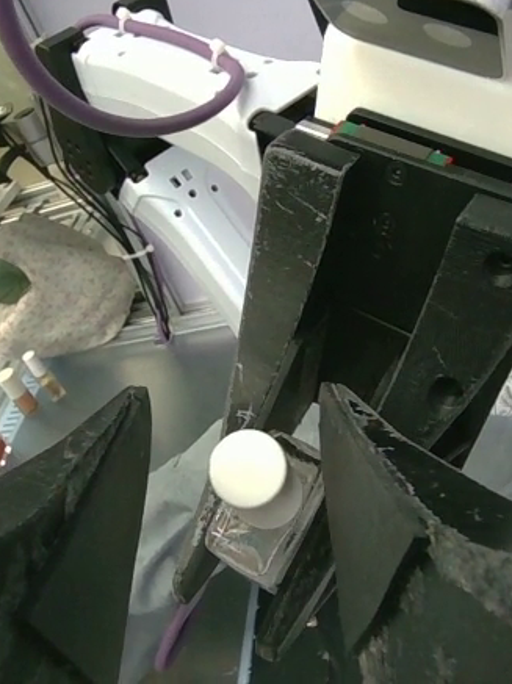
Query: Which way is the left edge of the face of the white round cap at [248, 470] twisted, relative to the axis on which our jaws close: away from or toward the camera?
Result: Away from the camera.
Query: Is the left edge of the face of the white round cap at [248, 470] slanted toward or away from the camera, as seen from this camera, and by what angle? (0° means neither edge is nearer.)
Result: 9 deg away from the camera.
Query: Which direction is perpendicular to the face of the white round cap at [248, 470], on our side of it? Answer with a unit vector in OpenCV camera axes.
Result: (-0.14, -0.29, -0.95)
